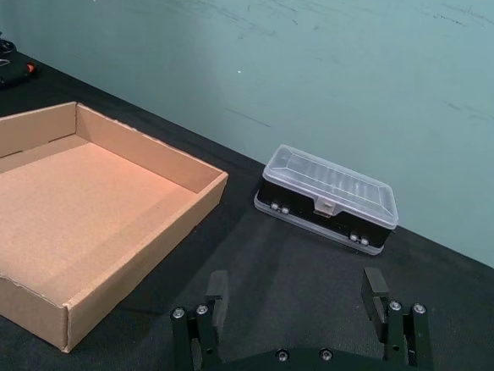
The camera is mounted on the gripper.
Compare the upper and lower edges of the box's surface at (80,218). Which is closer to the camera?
the lower edge
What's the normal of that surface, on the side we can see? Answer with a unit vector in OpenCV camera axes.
x=0.28, y=-0.81, z=-0.51
